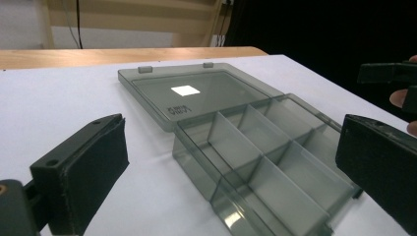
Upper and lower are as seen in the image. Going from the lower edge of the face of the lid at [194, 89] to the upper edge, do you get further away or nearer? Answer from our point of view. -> further away
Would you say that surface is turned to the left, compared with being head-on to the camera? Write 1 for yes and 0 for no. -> 0
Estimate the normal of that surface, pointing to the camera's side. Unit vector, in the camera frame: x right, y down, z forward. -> (0.25, -0.78, -0.58)
